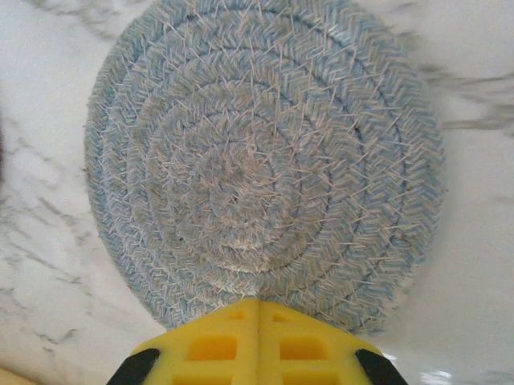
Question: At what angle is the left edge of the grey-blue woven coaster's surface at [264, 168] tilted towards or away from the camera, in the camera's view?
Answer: Away by 17 degrees.

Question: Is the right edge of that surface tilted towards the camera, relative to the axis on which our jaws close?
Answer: Yep.

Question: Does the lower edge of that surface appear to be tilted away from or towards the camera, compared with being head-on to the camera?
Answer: Away.

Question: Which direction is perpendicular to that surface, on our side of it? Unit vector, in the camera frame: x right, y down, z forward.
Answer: [-0.32, 0.23, -0.92]

